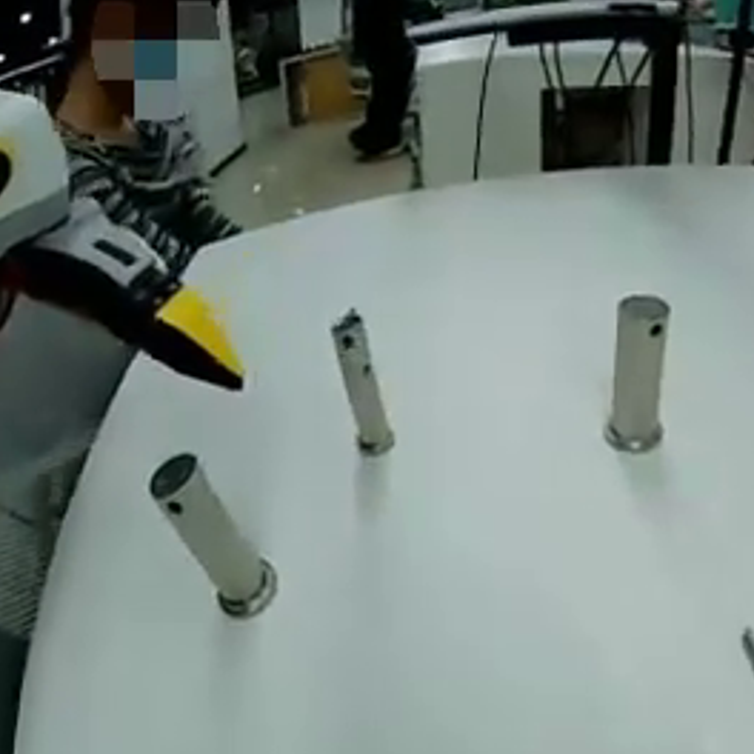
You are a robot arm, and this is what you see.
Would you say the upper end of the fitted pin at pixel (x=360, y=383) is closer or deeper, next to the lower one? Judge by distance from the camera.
Closer.
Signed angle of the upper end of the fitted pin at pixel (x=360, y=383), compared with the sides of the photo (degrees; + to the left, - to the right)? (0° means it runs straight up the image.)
15
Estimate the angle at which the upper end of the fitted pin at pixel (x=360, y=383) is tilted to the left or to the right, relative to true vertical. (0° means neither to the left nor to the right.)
0°.
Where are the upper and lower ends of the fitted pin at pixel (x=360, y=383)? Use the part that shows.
(x=343, y=312) and (x=380, y=453)
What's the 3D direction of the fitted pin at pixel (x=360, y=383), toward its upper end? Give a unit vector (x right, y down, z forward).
[-0.21, -0.80, -0.55]
